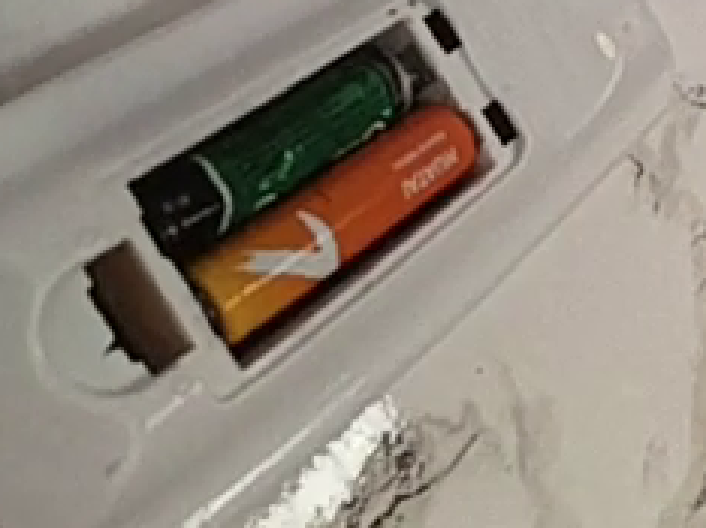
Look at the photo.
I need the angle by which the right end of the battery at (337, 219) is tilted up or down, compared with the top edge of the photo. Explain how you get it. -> Ends: right (466, 123); left (205, 312)
Result: Up by 36 deg.
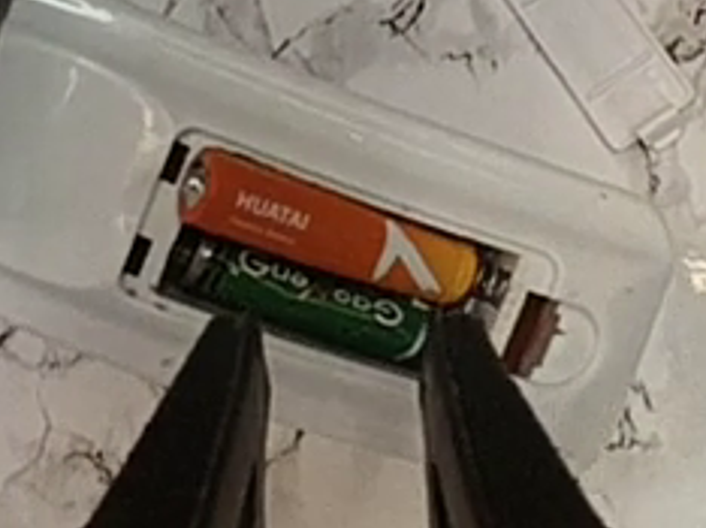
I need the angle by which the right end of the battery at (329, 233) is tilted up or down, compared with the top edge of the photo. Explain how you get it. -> Ends: right (479, 282); left (181, 178)
Result: Down by 19 deg.
